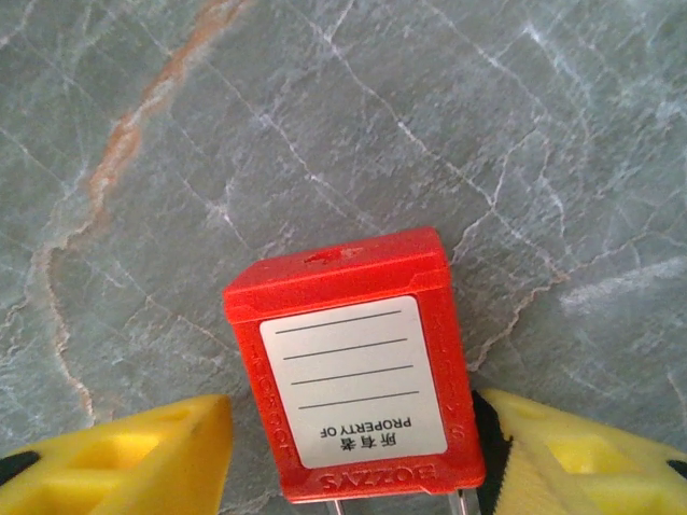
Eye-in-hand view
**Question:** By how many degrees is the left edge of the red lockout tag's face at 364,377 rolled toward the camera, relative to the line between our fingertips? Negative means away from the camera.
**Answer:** -6

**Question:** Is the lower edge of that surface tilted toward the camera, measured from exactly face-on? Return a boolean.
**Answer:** false

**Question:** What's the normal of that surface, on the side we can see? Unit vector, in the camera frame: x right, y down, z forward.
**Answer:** [-0.12, 0.26, -0.96]

